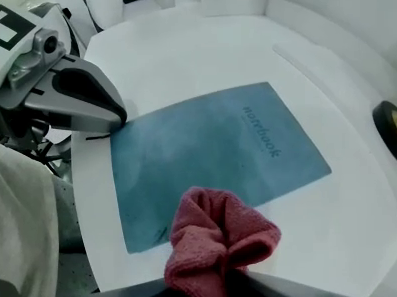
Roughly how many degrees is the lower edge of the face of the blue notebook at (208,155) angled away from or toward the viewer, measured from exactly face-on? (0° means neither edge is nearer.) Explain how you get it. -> Normal (right, down, forward): (-0.11, -0.54, -0.83)
Result: 30° toward
